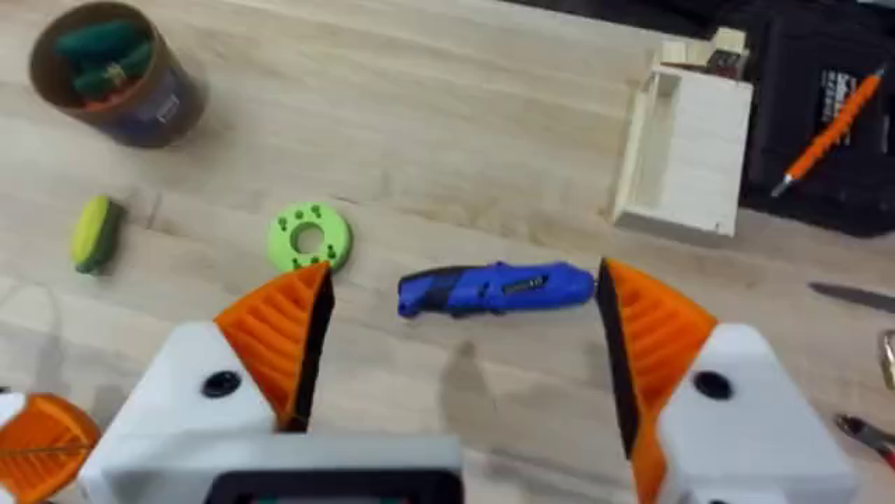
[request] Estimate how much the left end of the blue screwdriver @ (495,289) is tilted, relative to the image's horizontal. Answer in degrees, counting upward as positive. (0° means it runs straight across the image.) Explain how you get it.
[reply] Ends: left (398,293); right (595,286)
Result: -2
